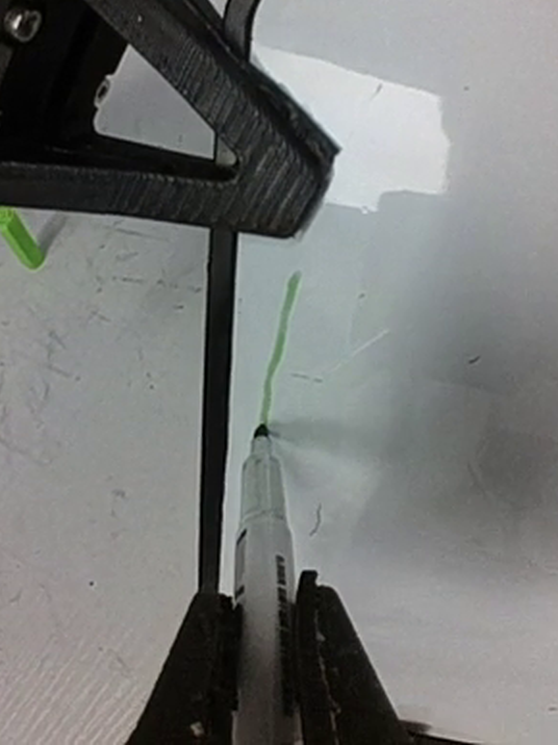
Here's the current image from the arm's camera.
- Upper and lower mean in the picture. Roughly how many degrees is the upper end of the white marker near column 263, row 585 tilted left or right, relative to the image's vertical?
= left by 2°
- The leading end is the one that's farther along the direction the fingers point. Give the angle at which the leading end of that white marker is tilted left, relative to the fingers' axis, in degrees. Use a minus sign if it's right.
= 1
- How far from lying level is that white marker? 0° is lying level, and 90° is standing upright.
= 43°
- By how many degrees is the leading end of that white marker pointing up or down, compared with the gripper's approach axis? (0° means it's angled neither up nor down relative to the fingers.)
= down by 14°
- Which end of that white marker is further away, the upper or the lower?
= upper
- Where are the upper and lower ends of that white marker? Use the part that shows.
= column 259, row 426 and column 268, row 744
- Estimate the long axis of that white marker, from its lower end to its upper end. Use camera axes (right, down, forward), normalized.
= x=-0.04, y=-0.33, z=0.94
